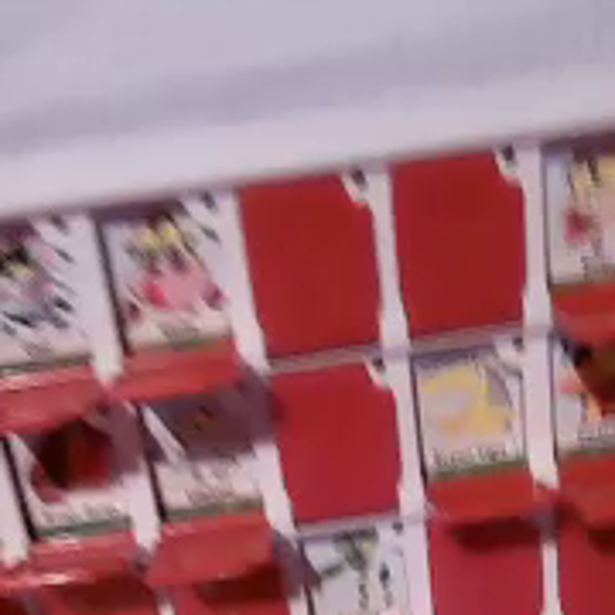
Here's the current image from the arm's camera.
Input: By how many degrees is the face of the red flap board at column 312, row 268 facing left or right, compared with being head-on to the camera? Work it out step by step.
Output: Normal (right, down, forward): (0.01, 0.17, -0.98)
Result: 1° right
